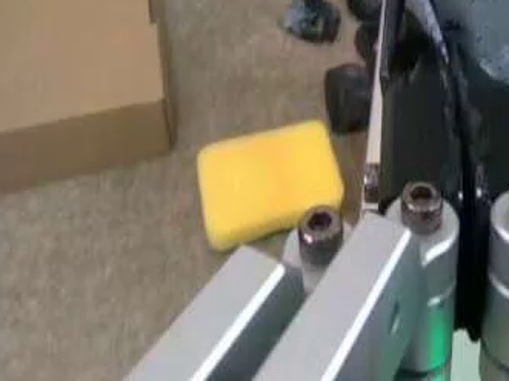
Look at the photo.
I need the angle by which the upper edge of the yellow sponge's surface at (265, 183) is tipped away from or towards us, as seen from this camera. away by 35 degrees
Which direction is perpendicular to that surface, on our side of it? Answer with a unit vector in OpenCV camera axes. [0.01, -0.56, -0.83]
